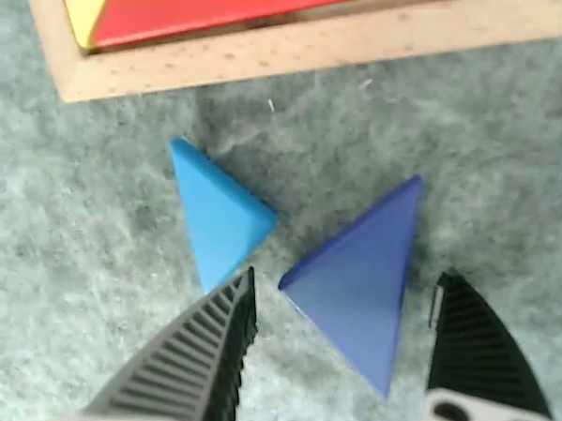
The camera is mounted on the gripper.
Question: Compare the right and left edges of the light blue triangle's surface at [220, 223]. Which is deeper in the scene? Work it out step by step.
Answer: Normal (right, down, forward): (-0.23, 0.31, -0.92)
Result: the left edge

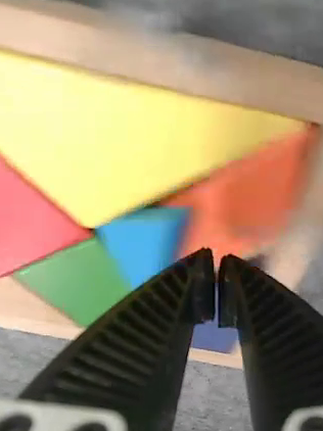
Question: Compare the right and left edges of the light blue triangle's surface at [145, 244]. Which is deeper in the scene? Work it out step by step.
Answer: Normal (right, down, forward): (-0.18, 0.65, -0.74)
Result: the left edge

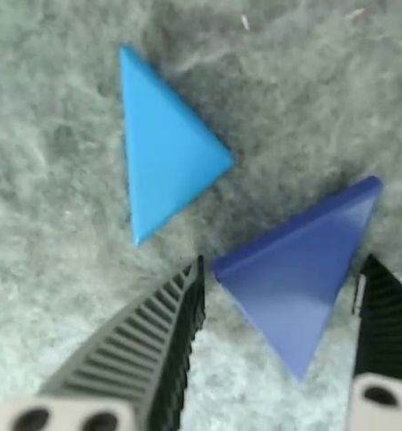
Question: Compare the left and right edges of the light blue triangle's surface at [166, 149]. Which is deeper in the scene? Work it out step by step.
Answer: Normal (right, down, forward): (-0.07, 0.38, -0.92)
Result: the left edge

